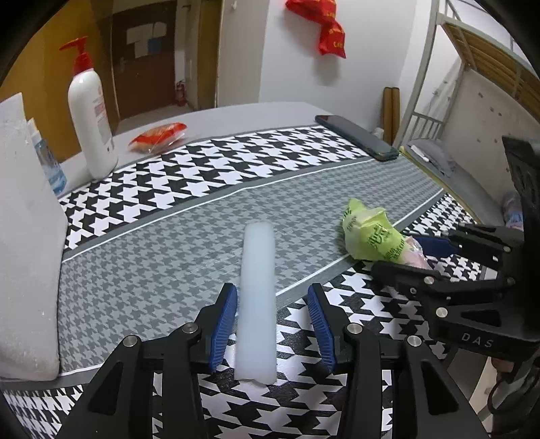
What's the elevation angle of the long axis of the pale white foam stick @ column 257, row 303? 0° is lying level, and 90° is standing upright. 1 degree
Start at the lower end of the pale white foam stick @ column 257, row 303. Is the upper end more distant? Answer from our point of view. Yes
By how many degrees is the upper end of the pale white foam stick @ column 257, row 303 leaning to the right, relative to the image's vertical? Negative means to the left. 2
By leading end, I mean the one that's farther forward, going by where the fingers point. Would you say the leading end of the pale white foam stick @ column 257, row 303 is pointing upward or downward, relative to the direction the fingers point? Up
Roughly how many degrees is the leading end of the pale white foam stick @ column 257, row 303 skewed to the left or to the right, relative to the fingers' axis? 0 degrees
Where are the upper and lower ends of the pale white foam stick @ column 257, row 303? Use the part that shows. column 260, row 221 and column 255, row 383
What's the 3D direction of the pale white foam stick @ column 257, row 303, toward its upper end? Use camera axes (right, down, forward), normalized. x=0.00, y=-0.74, z=0.68
